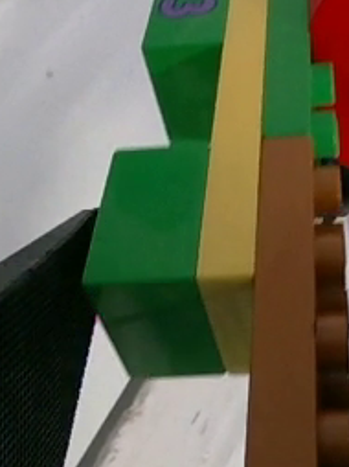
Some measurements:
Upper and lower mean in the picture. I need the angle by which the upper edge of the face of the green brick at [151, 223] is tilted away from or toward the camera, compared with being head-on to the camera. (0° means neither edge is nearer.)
away from the camera by 41 degrees
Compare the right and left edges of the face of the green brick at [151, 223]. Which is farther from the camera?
the left edge
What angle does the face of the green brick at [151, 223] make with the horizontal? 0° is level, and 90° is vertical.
84 degrees
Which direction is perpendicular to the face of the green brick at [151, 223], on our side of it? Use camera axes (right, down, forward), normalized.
[-0.26, -0.62, -0.74]
